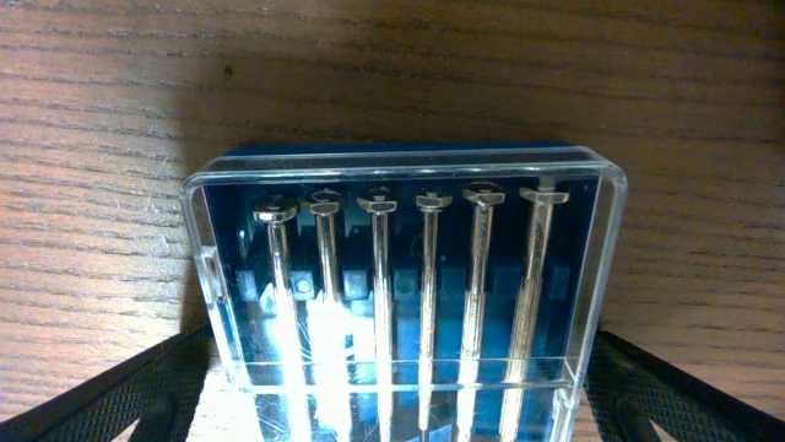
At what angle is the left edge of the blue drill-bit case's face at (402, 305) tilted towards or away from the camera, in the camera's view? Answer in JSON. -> {"direction": "towards", "degrees": 2}
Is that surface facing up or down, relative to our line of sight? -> down
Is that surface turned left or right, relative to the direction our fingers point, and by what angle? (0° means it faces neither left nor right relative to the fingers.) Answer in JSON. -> {"direction": "none", "degrees": 0}
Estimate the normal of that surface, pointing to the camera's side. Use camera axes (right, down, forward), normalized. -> [0.00, 0.38, -0.93]
